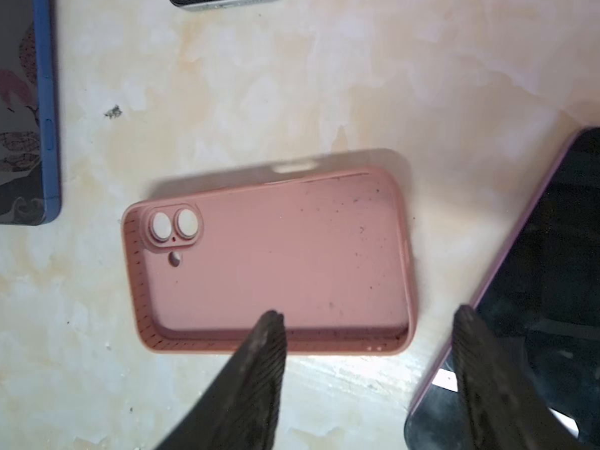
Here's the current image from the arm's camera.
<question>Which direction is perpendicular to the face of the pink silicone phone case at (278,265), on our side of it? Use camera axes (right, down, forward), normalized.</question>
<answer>x=-0.45, y=0.22, z=-0.86</answer>
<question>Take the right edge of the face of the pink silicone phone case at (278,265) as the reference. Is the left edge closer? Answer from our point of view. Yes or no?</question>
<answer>No</answer>
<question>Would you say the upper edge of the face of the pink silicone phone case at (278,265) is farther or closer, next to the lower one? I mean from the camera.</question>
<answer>Closer</answer>
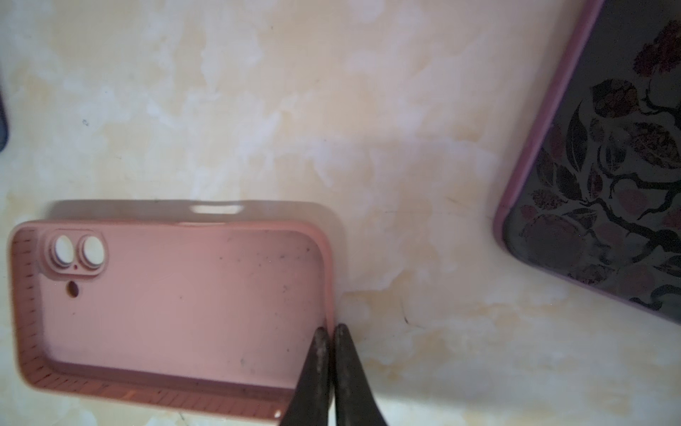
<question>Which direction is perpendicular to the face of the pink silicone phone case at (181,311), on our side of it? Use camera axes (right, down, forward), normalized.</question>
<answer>x=-0.12, y=0.12, z=-0.98</answer>
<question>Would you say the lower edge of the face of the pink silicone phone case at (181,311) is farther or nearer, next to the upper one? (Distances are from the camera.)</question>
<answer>Farther</answer>
